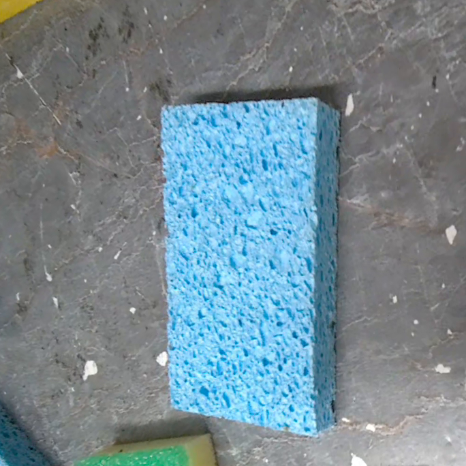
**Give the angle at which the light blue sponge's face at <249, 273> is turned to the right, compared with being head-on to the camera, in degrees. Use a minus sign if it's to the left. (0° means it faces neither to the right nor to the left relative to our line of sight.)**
-42

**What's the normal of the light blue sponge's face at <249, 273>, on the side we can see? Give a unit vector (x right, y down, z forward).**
[-0.69, -0.06, -0.72]

